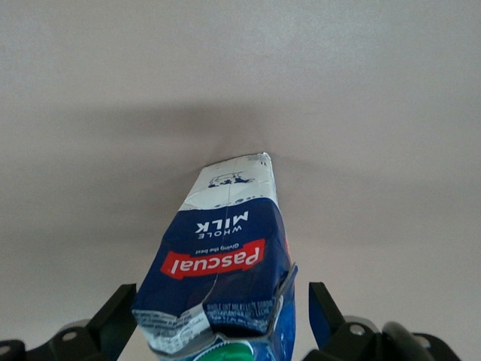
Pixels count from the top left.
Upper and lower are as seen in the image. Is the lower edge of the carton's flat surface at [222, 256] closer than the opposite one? Yes.
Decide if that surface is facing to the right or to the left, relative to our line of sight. To the left.
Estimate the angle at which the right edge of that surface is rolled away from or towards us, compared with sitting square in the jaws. Towards us by 10 degrees.
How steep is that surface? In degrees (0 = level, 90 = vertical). 86 degrees.
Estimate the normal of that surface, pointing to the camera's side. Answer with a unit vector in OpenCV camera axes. (-0.19, -0.90, -0.39)
